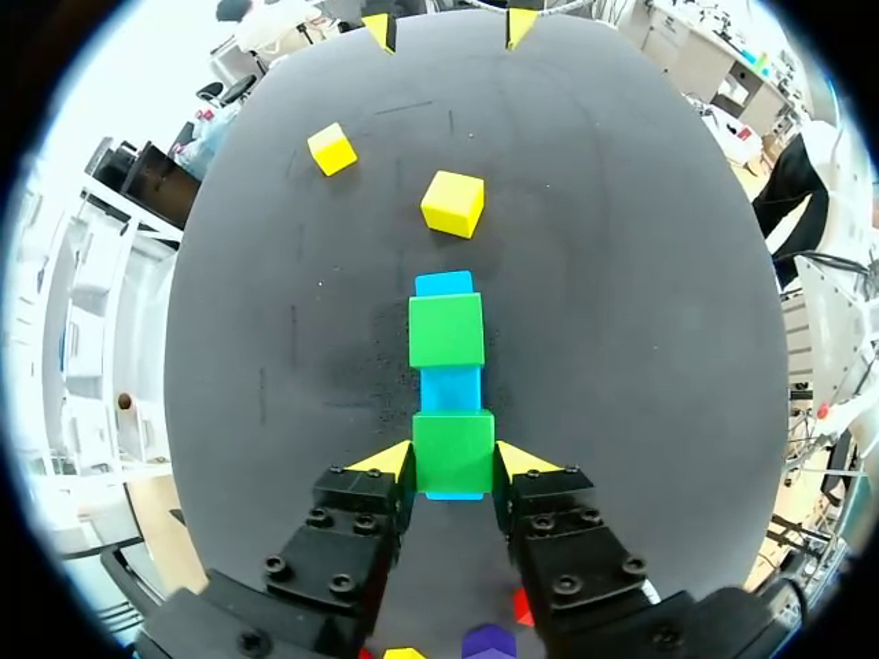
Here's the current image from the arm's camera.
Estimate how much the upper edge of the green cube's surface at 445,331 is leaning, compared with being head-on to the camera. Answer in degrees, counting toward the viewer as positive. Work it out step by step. Normal (right, down, forward): [-0.12, -0.19, -0.97]
Result: -11
